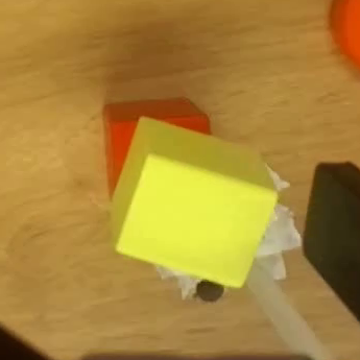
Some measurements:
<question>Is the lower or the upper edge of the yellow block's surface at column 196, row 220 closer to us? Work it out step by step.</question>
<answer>Normal (right, down, forward): (-0.02, 0.35, -0.94)
Result: Upper</answer>
